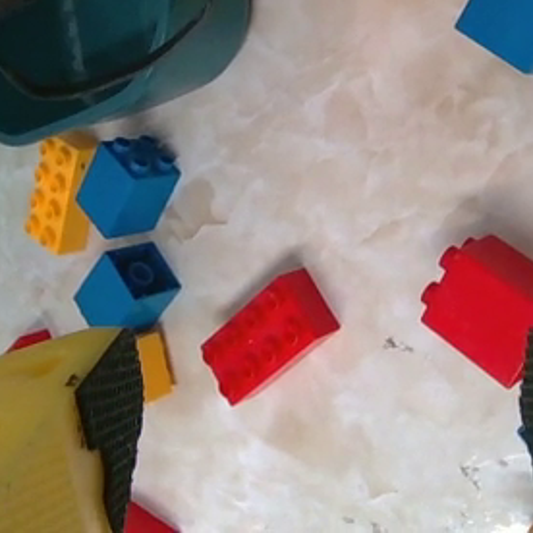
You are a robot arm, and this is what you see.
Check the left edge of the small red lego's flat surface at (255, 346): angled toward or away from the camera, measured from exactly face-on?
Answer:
away
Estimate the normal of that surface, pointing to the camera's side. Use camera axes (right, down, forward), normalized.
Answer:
[-0.65, 0.16, -0.74]
